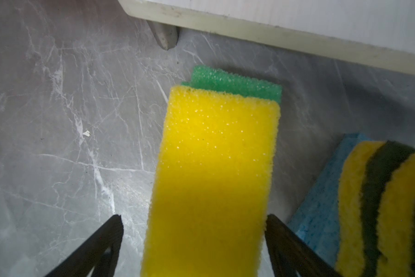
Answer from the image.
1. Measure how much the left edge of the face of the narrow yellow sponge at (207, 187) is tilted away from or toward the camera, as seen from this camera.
0°
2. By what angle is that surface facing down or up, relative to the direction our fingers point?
31° up
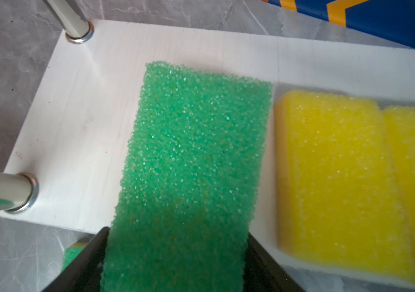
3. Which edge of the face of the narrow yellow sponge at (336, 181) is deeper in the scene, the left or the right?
Right
